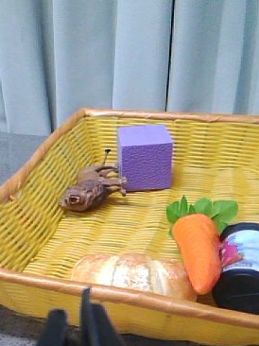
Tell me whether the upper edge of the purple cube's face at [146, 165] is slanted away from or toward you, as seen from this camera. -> Toward.
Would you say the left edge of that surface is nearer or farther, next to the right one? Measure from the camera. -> Nearer.
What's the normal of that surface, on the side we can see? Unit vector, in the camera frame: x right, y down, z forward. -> x=0.15, y=0.47, z=-0.87
